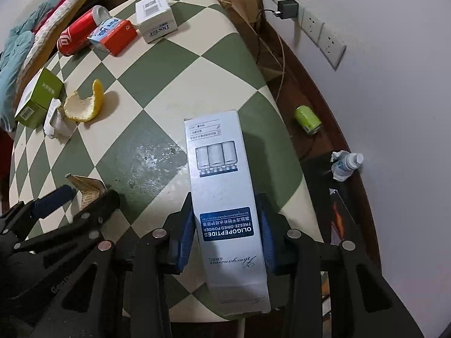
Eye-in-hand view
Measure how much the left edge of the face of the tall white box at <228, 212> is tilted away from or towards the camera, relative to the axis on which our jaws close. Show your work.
Normal (right, down, forward): x=-0.10, y=-0.20, z=-0.98
Line between the fingertips: x=1.00, y=0.00, z=0.00
Result: Away by 6°
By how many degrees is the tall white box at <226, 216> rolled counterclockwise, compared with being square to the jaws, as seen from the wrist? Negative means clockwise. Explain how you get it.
Ends: upper <212, 113>; lower <242, 317>
Axis, lower to upper (right, down, forward): x=-0.14, y=-0.97, z=0.21
Fingers: x=0.00, y=-0.35, z=0.94
Result: 10
